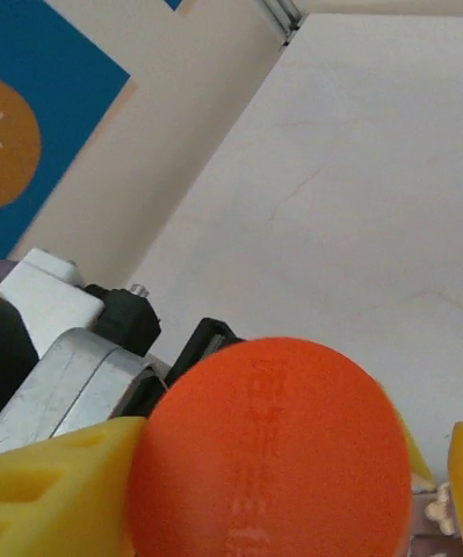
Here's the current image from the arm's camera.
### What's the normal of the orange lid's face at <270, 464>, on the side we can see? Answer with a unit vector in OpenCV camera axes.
x=-0.19, y=-0.51, z=-0.83

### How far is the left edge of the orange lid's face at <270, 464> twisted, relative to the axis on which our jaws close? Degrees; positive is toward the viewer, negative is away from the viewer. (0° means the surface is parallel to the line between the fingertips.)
-4

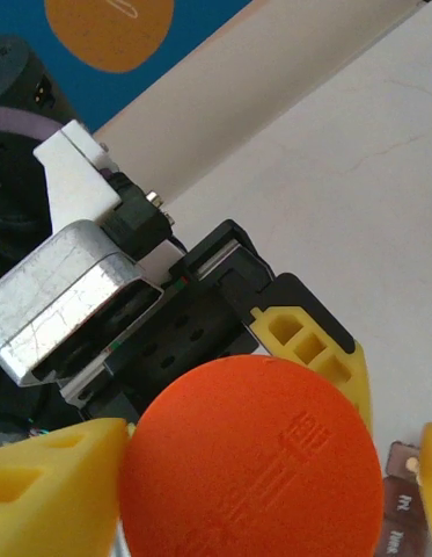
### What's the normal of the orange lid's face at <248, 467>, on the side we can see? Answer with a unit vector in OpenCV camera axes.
x=-0.10, y=-0.25, z=-0.96

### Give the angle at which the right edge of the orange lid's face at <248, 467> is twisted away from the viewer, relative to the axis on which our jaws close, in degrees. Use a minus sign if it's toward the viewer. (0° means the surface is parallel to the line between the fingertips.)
1

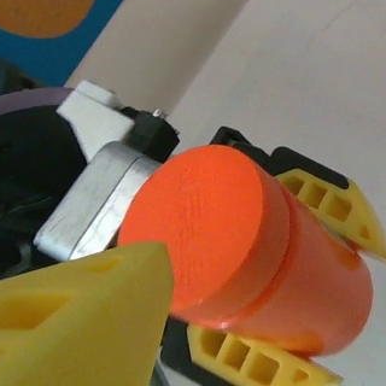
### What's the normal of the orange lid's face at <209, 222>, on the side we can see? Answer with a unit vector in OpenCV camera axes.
x=-0.45, y=-0.36, z=-0.82

